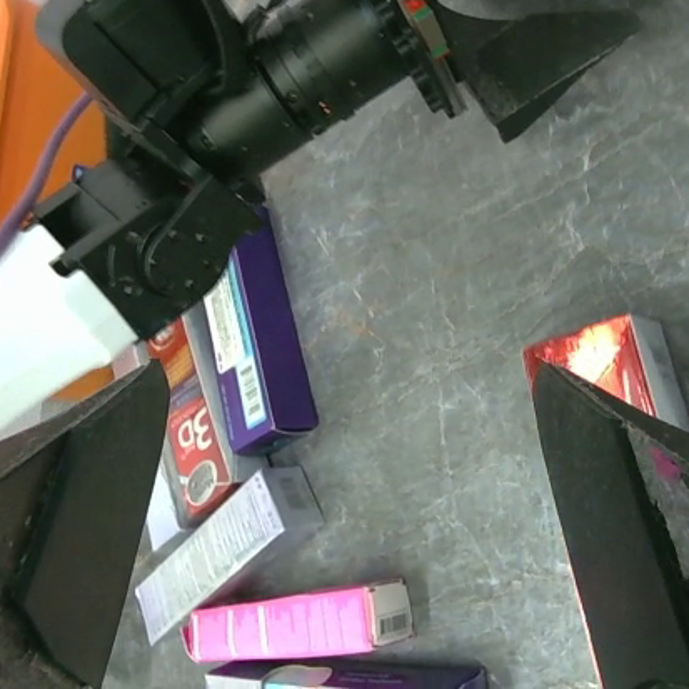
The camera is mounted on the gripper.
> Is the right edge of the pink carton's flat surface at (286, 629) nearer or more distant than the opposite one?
nearer
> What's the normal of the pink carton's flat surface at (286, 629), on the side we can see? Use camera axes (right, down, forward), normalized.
x=-0.66, y=-0.15, z=-0.73
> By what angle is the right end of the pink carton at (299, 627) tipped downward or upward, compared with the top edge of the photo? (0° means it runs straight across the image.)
up by 6 degrees
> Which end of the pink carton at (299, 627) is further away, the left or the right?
left
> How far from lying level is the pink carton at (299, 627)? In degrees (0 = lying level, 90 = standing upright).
2 degrees
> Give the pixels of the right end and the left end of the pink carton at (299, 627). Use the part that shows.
(411, 614) and (182, 639)
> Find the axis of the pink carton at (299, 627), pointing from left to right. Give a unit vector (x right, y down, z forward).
x=0.74, y=-0.32, z=-0.59
